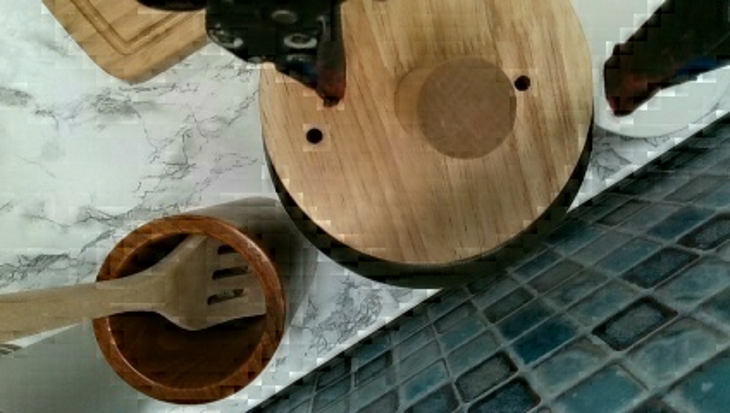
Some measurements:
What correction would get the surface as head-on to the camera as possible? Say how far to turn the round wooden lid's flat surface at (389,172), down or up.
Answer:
turn it up by 6°
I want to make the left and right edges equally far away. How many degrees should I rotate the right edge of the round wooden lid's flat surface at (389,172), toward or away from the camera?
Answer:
turn it toward the camera by 5°
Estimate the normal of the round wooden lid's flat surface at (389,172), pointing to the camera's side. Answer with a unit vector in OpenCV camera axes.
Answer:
(0.04, 0.17, -0.98)
